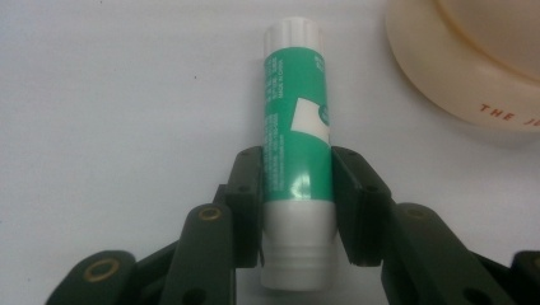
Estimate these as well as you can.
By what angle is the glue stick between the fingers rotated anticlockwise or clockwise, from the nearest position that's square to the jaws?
anticlockwise by 1 degree
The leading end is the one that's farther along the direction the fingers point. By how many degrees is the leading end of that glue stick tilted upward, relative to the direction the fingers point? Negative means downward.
63
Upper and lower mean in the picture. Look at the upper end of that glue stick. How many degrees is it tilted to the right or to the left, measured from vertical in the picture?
to the left by 2 degrees
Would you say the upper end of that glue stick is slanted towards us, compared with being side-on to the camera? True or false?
false
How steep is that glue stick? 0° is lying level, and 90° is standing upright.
7 degrees
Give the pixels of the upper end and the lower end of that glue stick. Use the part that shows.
(293, 17) and (301, 290)
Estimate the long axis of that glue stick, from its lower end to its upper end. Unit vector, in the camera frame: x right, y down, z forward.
(-0.01, -0.99, 0.16)
